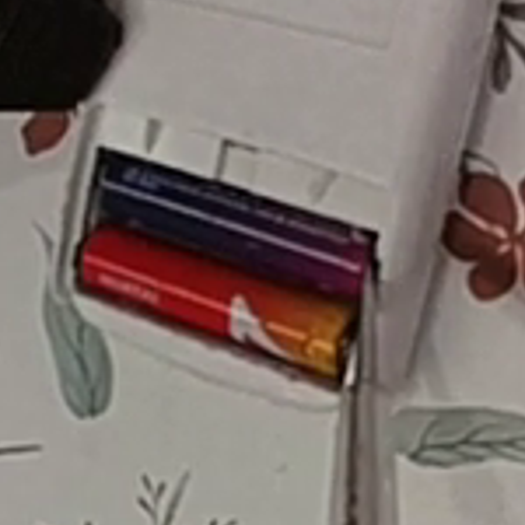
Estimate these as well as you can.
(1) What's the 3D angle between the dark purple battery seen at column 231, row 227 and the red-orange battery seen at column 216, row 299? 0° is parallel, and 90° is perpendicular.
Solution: 2 deg
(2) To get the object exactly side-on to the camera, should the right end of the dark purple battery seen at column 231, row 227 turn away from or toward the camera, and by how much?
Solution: turn it 26 deg away from the camera
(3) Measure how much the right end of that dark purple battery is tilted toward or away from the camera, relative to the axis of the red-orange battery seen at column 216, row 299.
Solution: 2 deg away from the camera
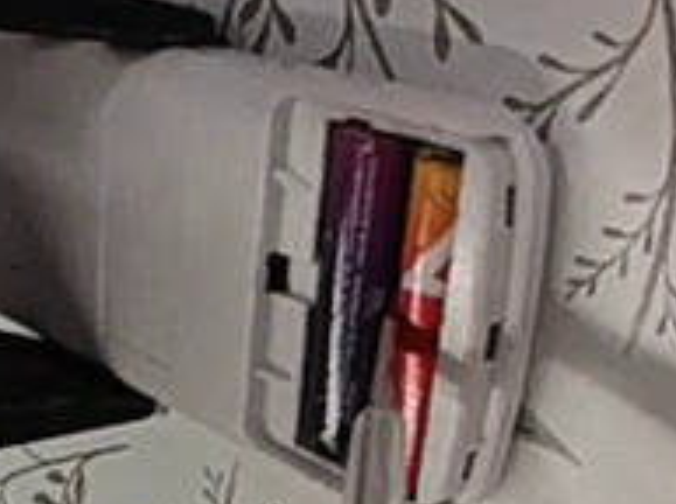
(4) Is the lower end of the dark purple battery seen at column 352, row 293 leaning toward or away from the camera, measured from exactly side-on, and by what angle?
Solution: 13 deg away from the camera
